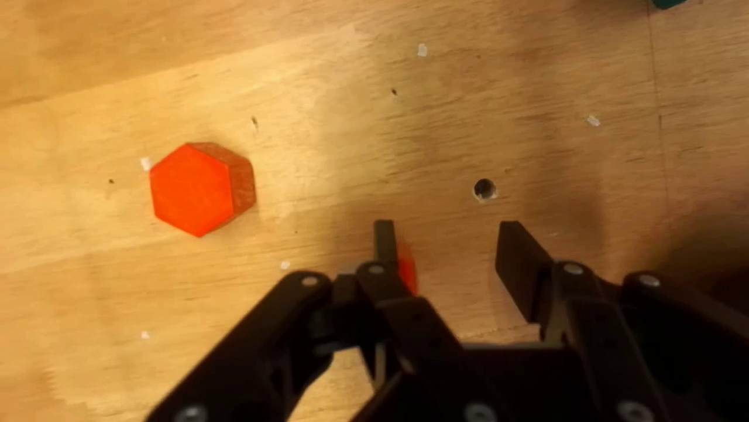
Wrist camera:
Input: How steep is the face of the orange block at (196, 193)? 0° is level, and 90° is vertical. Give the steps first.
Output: Normal (right, down, forward): x=-0.06, y=0.17, z=-0.98
Up: x=-0.06, y=0.17, z=-0.98
Result: 0°.
